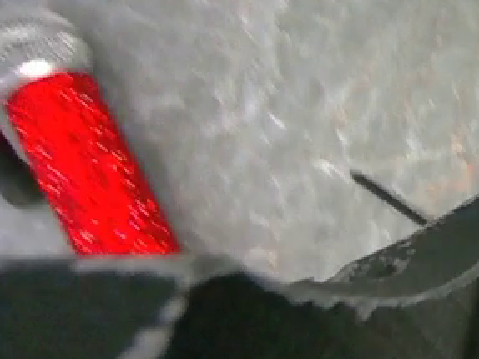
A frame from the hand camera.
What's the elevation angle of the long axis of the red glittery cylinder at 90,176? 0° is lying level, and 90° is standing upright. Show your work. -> Ends: upper 34,80; lower 143,269
Axis, lower to upper (right, down, forward): x=-0.46, y=-0.84, z=0.28
Up: x=-0.58, y=-0.07, z=-0.81
Result: 5 deg
